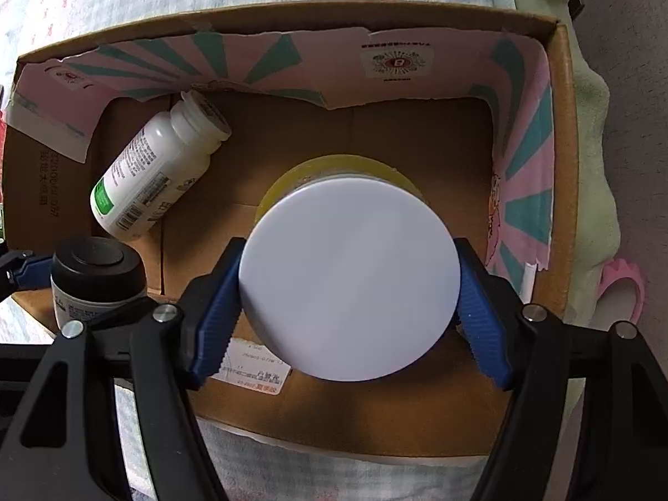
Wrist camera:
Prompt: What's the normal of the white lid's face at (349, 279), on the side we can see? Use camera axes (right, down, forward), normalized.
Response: x=-0.03, y=0.26, z=-0.96

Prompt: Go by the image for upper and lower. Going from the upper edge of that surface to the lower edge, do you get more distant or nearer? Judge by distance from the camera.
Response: more distant

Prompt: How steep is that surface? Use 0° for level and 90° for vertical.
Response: 10°

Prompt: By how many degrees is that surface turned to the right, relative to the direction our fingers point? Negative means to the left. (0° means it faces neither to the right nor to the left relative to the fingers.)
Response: 0

